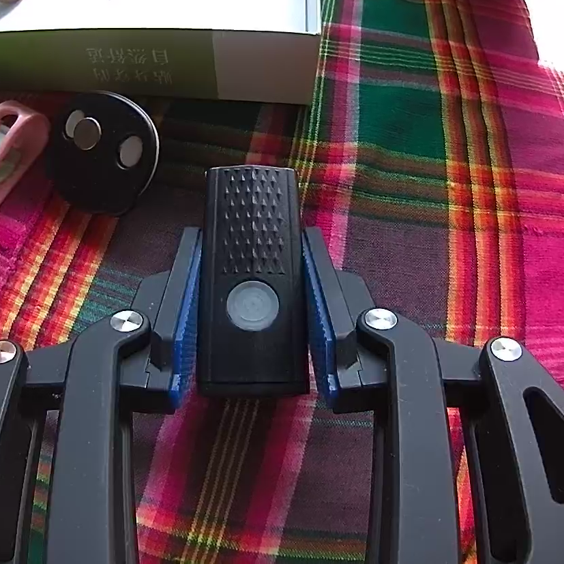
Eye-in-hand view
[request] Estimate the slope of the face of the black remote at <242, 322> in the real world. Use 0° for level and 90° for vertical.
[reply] 3 degrees
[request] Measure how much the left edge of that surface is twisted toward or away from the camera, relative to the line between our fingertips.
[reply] 2 degrees away
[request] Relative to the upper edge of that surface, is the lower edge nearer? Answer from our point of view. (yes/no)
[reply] yes
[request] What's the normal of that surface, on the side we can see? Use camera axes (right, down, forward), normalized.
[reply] [0.05, -0.27, -0.96]
